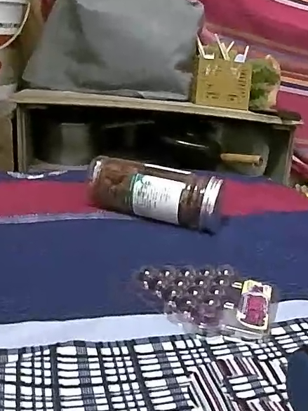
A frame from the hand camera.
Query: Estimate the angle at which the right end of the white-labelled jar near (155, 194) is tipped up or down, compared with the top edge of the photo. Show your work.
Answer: Ends: right (223, 208); left (87, 181)
Result: Down by 11°
